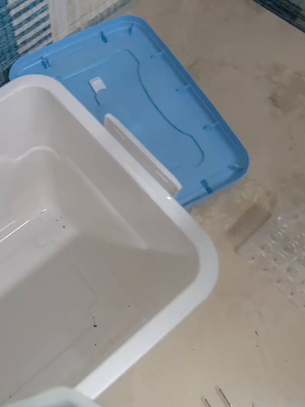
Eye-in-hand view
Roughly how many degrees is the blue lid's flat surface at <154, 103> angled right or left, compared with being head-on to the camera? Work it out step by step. Normal (right, down, forward): (0.19, -0.49, -0.85)
Result: 13 degrees right
